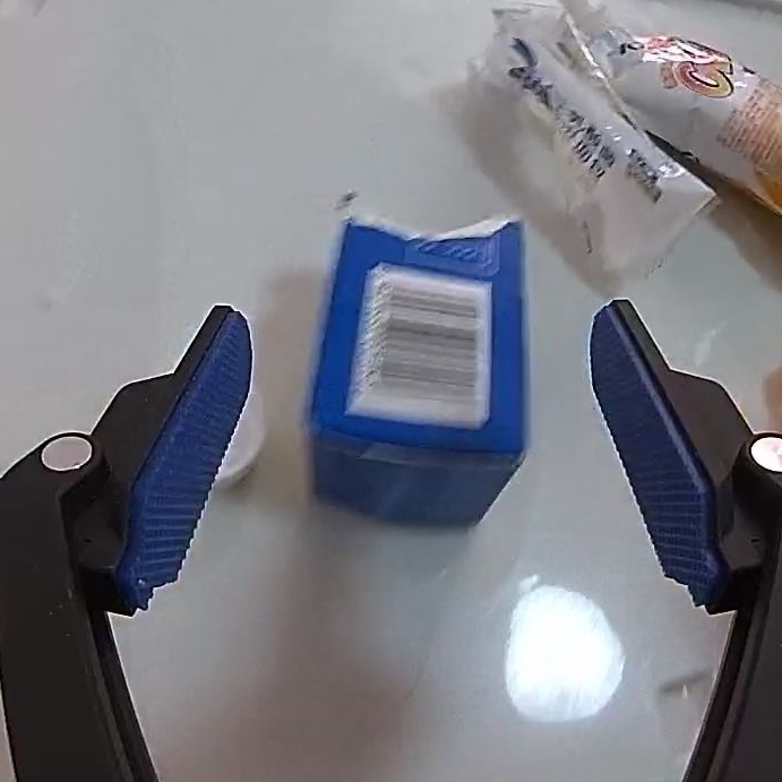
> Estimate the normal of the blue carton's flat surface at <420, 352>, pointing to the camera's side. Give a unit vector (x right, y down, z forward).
[0.09, -0.40, -0.91]
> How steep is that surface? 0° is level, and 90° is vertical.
4°
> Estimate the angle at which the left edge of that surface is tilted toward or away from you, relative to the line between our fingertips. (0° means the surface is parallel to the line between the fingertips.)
toward by 7°
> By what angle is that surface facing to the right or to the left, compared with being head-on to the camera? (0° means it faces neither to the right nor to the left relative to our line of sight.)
right by 8°
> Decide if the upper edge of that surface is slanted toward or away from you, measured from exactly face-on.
away
